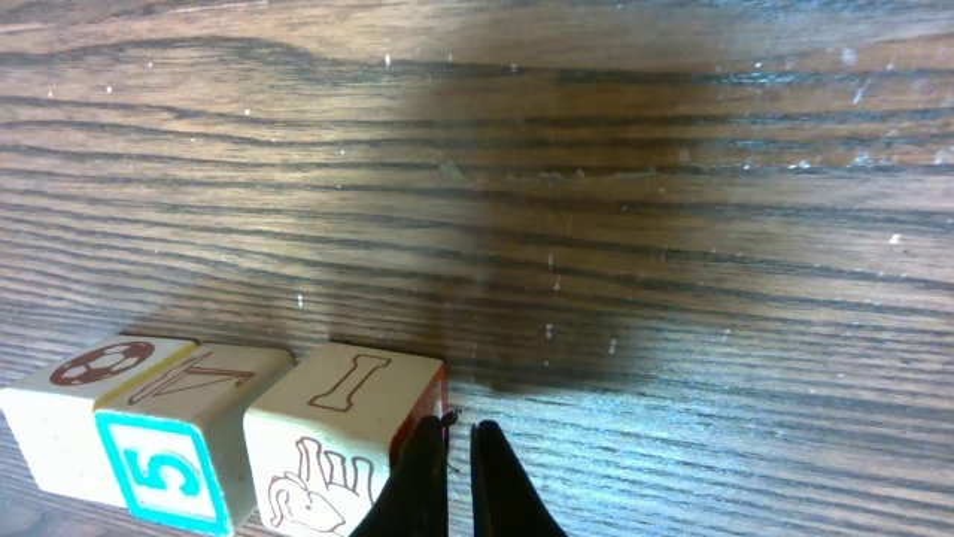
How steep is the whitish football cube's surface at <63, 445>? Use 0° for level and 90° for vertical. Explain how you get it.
Normal (right, down, forward): [-0.31, 0.29, -0.91]
Up: [-0.27, 0.33, -0.91]
Result: 3°.
